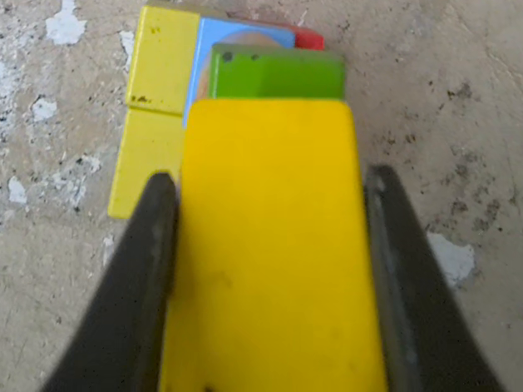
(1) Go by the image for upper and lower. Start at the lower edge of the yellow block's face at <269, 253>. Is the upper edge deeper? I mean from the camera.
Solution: yes
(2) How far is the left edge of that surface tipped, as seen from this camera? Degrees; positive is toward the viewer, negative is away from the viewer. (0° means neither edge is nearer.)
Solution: 0
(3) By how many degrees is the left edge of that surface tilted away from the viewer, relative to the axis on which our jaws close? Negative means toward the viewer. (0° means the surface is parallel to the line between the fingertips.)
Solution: 2
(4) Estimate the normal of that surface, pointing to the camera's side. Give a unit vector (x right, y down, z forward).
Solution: [-0.02, -0.26, -0.97]
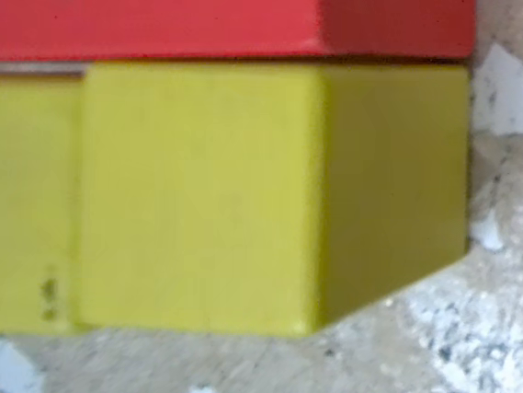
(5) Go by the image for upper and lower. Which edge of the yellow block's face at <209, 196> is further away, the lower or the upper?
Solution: the lower edge
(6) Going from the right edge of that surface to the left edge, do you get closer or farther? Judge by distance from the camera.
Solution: farther
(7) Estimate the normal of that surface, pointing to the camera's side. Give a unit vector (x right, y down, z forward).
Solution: [-0.70, 0.14, -0.70]
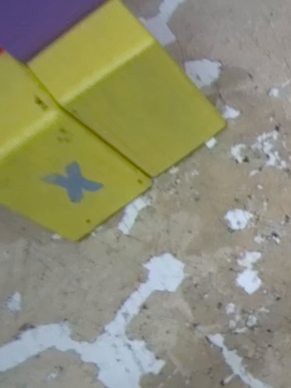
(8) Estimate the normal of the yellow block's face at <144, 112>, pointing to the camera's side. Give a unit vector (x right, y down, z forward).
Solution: [0.36, 0.52, -0.78]
